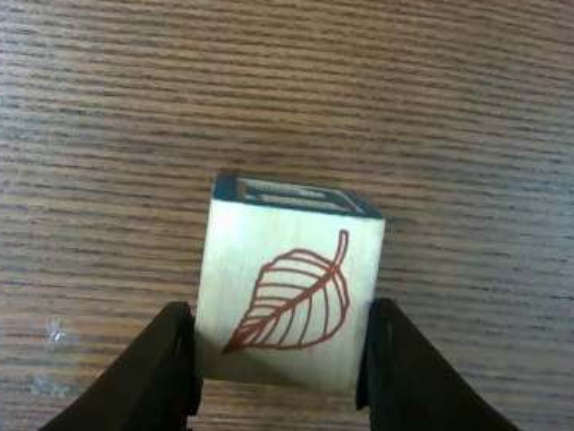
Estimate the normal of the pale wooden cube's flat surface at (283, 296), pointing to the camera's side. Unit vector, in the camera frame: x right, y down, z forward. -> (0.03, 0.14, -0.99)
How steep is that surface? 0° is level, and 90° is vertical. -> 6°
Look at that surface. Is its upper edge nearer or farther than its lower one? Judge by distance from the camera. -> nearer
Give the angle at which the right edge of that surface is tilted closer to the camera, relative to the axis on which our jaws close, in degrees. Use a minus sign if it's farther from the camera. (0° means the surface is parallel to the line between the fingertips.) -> -1
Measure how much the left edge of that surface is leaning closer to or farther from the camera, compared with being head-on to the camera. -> closer to the camera by 1°
